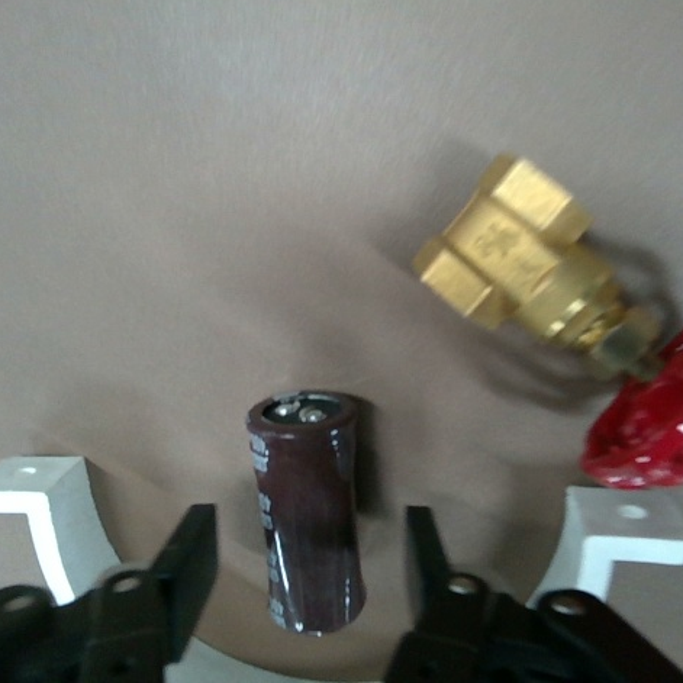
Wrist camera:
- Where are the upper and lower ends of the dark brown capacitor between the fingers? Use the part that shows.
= (296, 392) and (321, 634)
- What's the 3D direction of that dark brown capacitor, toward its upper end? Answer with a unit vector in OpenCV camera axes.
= x=-0.08, y=-0.98, z=-0.17
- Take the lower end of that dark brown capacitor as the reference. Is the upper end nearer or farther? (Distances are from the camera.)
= nearer
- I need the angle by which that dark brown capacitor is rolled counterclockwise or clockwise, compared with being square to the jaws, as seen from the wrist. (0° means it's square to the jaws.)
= CCW by 4 deg
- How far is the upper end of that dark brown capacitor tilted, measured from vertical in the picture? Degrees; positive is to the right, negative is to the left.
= -6
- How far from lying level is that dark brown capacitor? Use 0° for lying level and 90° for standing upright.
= 5 deg
